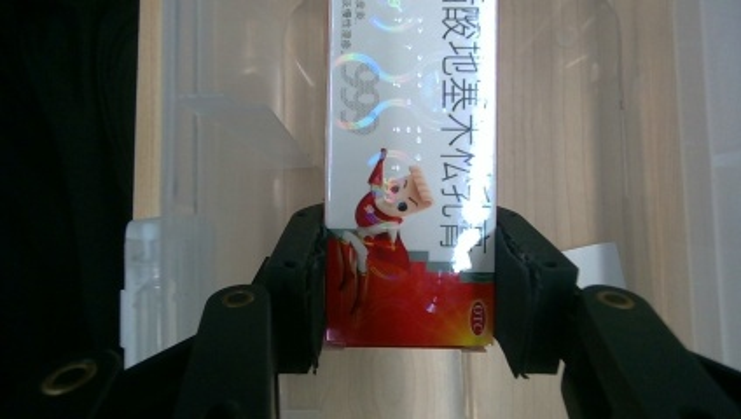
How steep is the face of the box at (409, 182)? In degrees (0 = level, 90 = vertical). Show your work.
Normal (right, down, forward): [-0.03, -0.01, -1.00]
Up: [0.00, -0.04, -1.00]
Result: 3 deg.
